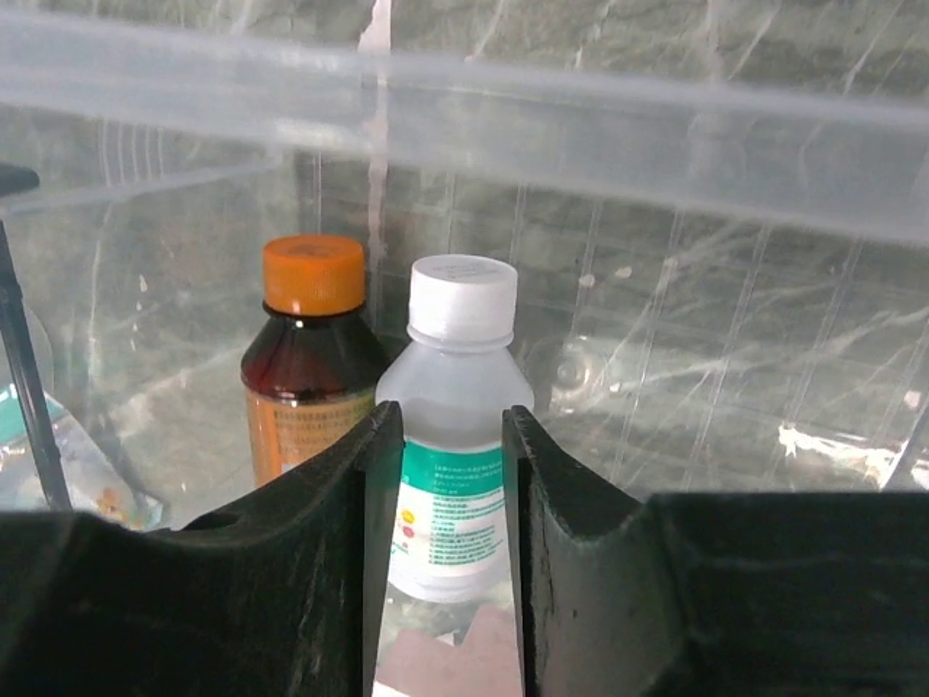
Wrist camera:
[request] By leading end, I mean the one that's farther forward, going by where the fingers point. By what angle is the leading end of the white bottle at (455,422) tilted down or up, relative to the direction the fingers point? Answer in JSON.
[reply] {"direction": "up", "degrees": 52}
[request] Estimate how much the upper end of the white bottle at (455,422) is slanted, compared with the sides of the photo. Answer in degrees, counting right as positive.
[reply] 2
